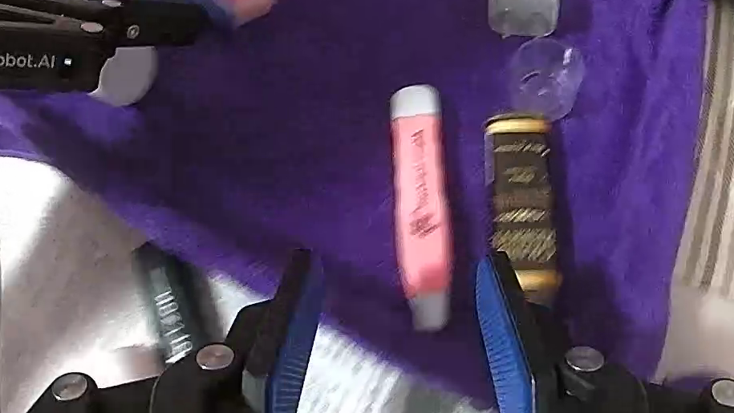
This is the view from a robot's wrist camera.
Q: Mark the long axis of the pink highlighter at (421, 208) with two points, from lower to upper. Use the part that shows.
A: (431, 331) and (410, 85)
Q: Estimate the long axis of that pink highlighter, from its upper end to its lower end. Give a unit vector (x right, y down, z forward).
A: (0.04, 0.94, -0.33)
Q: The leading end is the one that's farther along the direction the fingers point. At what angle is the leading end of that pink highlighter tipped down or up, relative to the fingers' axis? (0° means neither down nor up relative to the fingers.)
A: 48° up
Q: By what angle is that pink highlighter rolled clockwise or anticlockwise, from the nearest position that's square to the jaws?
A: 5° anticlockwise
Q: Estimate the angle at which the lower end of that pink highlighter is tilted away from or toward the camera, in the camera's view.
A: 20° toward
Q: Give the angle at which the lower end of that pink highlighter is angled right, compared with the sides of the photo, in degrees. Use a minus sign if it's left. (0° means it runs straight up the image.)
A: 5
